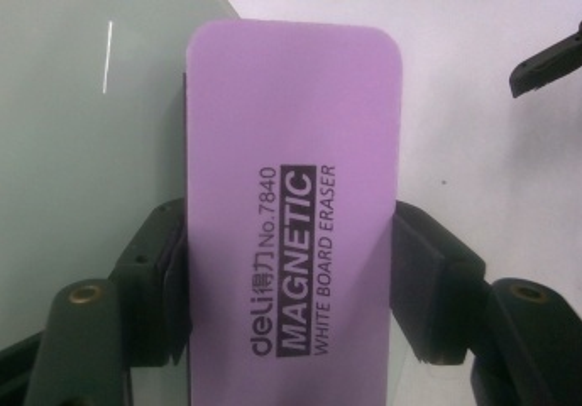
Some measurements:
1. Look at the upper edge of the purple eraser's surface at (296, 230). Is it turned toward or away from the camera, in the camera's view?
Toward the camera.
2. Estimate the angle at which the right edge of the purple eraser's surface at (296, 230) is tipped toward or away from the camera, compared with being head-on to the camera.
Away from the camera by 13°.
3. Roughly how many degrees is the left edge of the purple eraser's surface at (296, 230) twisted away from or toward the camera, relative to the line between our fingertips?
Toward the camera by 6°.
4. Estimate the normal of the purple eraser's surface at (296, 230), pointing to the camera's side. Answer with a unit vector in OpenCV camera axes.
x=0.21, y=0.09, z=-0.97
